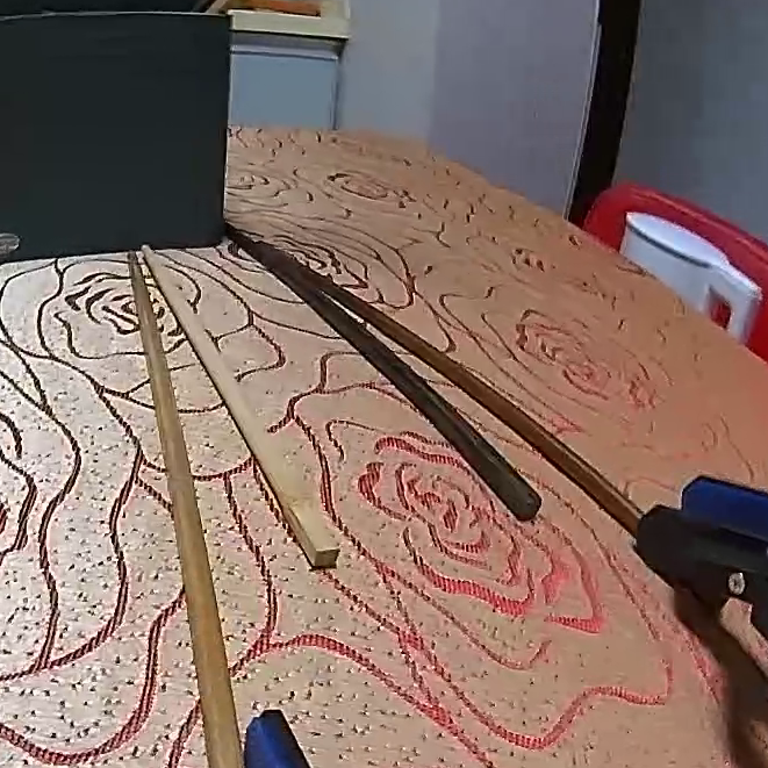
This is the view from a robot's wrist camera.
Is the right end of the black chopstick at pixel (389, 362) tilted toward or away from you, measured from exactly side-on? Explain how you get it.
Ends: right (534, 518); left (230, 221)
Axis, left to right (right, down, forward): x=0.51, y=0.52, z=-0.69
Result: toward
